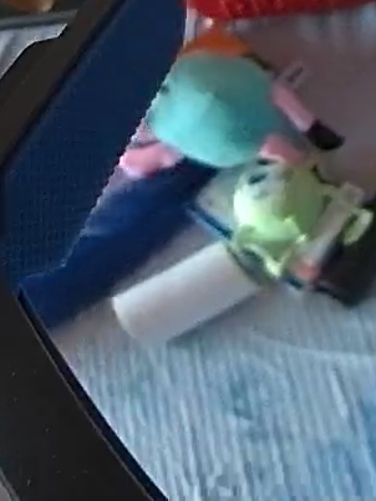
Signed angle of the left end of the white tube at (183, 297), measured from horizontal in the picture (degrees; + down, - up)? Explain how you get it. Ends: left (123, 329); right (243, 263)
Result: 29
